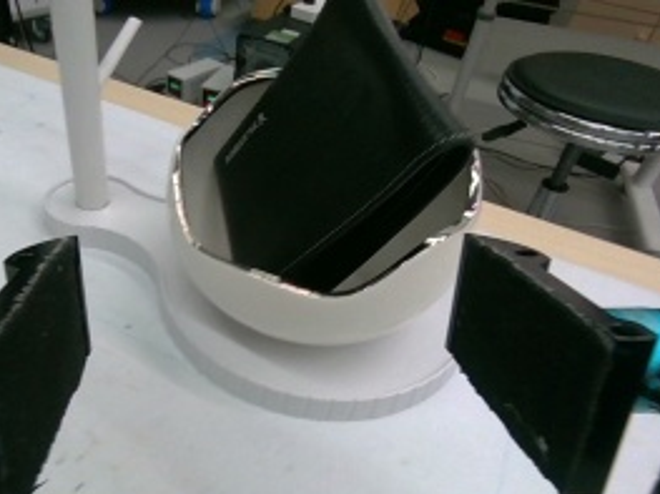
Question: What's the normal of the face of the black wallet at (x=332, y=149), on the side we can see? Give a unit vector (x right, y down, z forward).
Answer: x=-0.67, y=-0.25, z=-0.70

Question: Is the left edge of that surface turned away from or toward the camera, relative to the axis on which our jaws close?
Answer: Away

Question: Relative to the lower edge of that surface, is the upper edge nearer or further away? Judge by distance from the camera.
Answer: Further away

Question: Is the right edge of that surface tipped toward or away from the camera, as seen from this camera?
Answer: Toward

